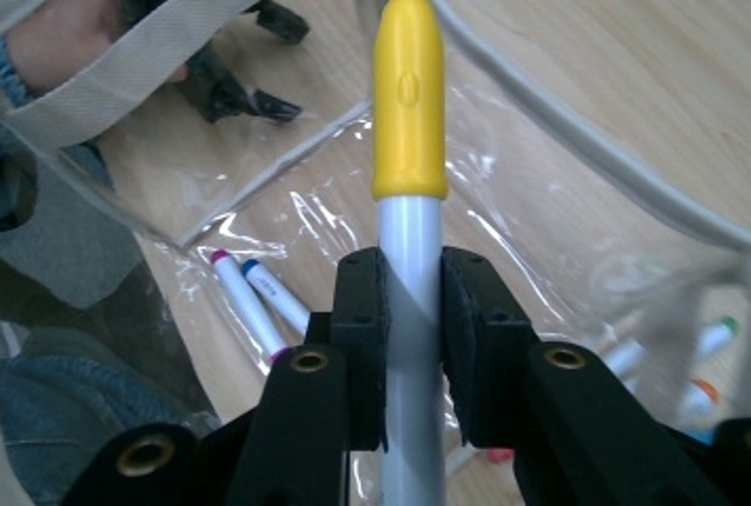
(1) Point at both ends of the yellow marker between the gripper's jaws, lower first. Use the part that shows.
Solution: [411, 198] and [409, 0]
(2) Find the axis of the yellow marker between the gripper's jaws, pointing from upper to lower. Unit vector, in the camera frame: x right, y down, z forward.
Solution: x=0.00, y=1.00, z=-0.04
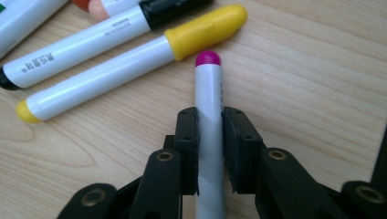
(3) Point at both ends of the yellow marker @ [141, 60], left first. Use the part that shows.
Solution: [20, 117] and [246, 11]
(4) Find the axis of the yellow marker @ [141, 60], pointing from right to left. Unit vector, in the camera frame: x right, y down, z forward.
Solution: x=-0.90, y=0.43, z=-0.02
